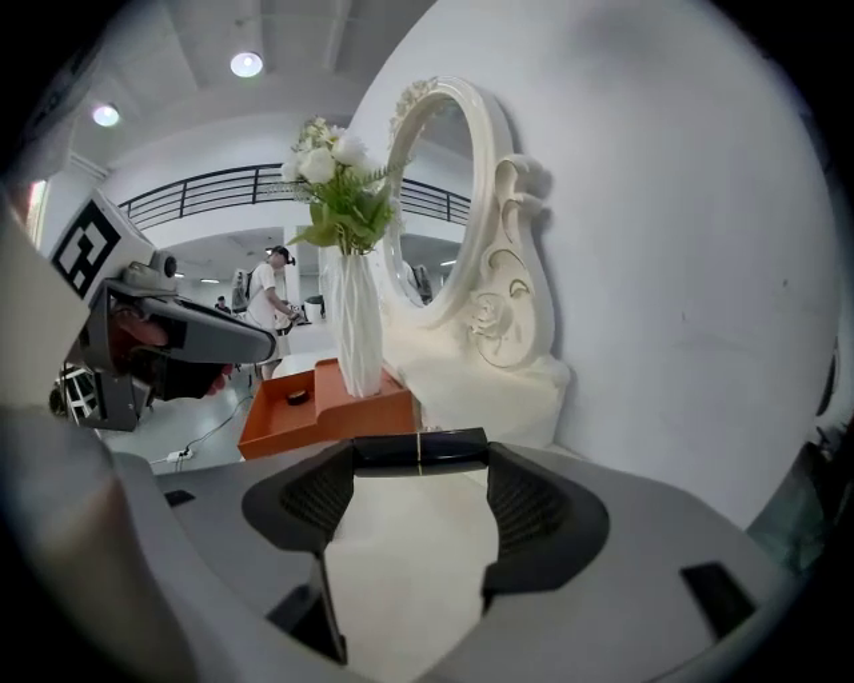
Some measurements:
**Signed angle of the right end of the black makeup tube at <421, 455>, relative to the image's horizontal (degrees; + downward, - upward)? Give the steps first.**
Ends: right <489, 447>; left <352, 457>
Result: -4

